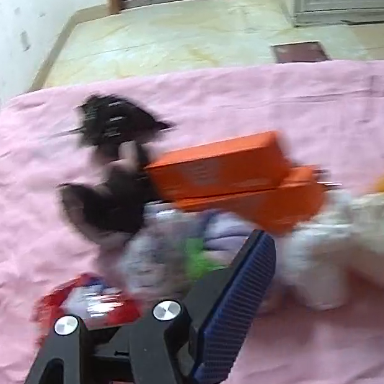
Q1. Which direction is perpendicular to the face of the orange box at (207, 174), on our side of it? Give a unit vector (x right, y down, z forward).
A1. (-0.59, 0.46, -0.67)

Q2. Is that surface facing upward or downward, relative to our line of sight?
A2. Downward.

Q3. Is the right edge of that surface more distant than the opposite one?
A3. No.

